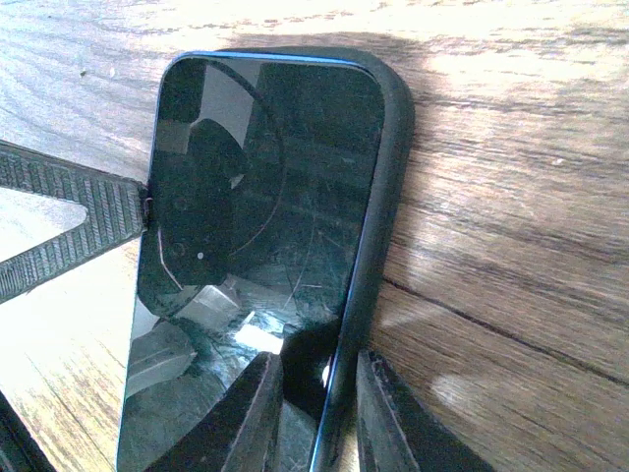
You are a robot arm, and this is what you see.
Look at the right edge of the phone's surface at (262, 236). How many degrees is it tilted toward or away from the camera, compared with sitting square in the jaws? toward by 32°
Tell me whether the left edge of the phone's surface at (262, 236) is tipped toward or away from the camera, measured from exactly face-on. away
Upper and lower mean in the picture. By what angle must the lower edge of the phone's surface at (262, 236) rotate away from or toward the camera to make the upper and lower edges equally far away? turn it toward the camera by 6°
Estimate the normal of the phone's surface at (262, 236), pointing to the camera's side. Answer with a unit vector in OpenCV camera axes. [-0.53, 0.07, -0.84]
